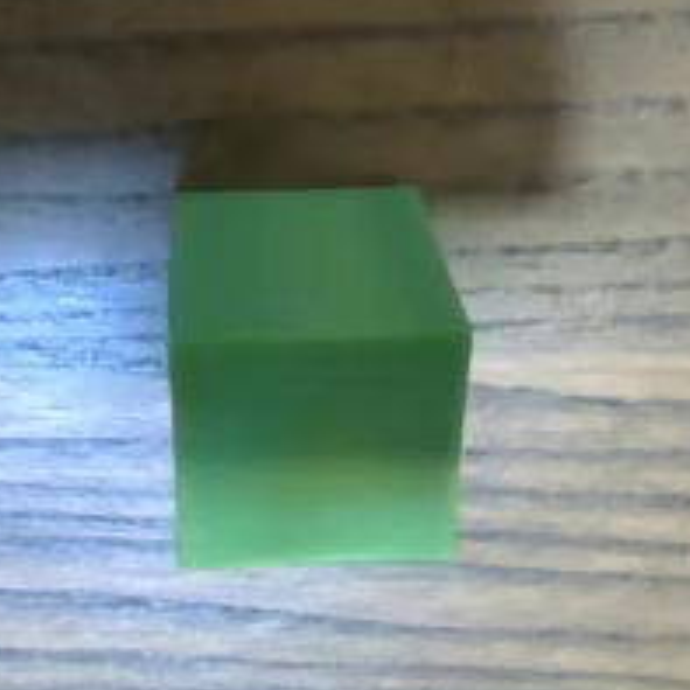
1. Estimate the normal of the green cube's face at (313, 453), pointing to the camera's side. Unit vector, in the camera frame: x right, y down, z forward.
[0.14, 0.48, -0.86]
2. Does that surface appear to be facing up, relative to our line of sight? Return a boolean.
false
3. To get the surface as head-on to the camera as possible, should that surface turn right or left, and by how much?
turn it 8° left
